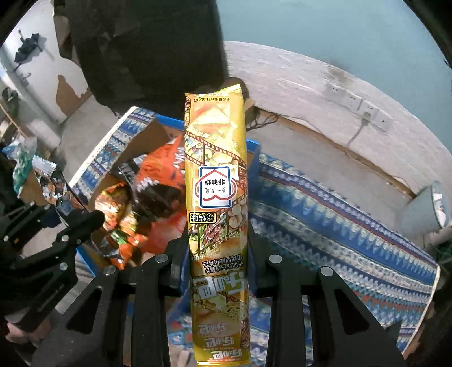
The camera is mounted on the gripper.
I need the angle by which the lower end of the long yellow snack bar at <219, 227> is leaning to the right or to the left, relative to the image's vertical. 2 degrees to the right.
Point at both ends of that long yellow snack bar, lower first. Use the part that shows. <224, 365> and <214, 84>
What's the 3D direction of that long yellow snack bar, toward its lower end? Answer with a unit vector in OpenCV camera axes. x=0.04, y=0.98, z=-0.18
